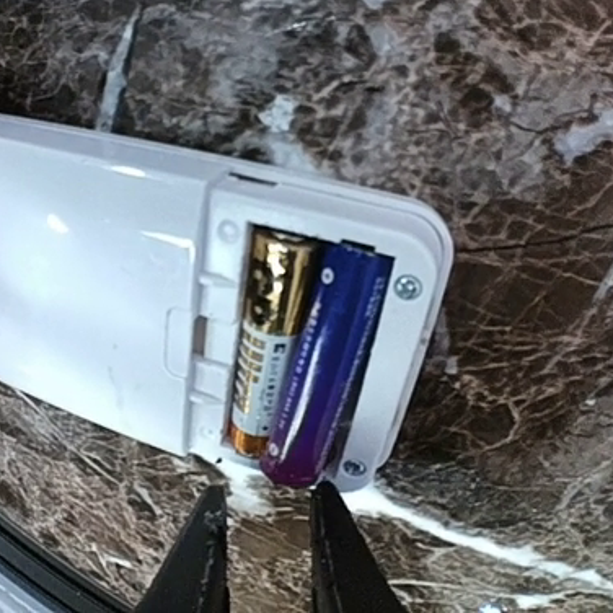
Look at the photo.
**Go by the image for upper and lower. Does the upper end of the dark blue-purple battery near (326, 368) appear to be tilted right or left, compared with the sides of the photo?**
Right

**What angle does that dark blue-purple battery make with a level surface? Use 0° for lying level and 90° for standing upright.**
8 deg

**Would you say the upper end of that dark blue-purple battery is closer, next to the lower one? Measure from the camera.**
Yes

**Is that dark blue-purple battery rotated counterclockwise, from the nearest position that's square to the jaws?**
No

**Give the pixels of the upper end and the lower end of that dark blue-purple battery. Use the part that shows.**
(364, 250) and (285, 485)

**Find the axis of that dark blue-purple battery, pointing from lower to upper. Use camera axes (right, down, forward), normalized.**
[0.26, -0.88, -0.39]

